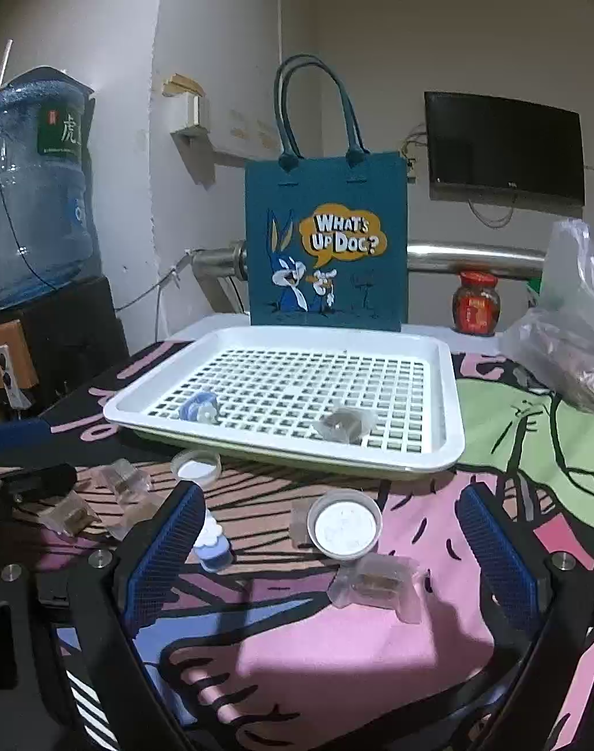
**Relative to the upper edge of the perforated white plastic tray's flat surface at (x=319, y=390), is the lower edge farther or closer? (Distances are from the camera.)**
closer

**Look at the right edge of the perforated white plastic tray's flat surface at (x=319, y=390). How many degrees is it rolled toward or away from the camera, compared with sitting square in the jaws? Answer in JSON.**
{"direction": "toward", "degrees": 2}

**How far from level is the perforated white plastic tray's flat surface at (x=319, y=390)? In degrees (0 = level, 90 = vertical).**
1°

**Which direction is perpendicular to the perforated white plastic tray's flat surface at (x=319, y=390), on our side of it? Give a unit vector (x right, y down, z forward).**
(-0.07, -0.90, -0.43)

